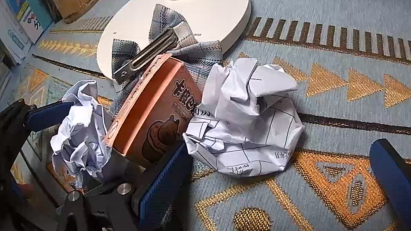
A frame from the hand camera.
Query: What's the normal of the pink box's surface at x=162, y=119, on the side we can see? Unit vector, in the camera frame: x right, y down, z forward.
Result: [0.73, 0.27, -0.63]
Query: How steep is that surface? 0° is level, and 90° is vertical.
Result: 79 degrees
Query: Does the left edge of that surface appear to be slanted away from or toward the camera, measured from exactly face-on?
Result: toward
